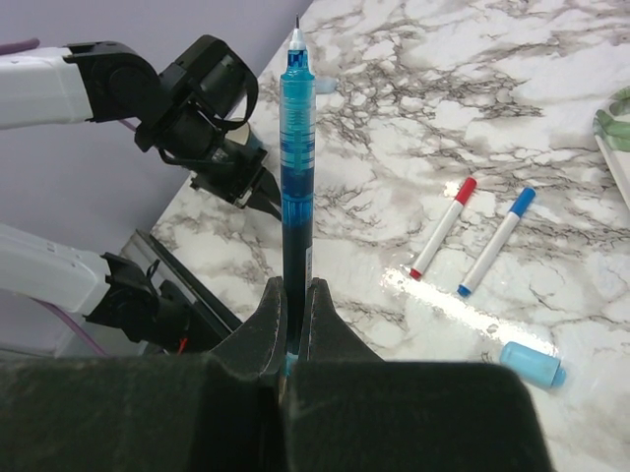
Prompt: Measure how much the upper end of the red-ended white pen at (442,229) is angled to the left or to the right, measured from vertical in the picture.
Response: 32 deg to the right.

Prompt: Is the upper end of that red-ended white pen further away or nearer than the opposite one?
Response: Further away.

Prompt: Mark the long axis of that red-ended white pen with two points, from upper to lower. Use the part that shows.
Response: (473,178) and (412,277)

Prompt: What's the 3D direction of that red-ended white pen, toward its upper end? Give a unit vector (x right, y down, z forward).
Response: [0.55, -0.83, 0.11]

